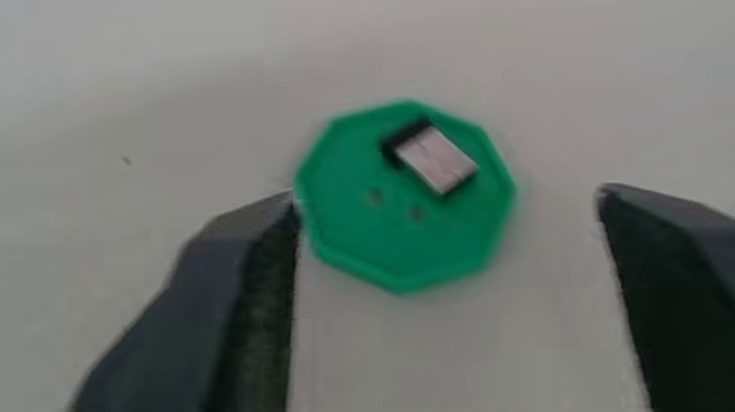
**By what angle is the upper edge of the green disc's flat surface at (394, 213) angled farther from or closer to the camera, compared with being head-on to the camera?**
34 deg farther from the camera

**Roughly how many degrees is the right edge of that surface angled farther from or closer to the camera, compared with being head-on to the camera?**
0 deg

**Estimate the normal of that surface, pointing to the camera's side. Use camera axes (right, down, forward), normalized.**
(-0.02, -0.56, -0.83)

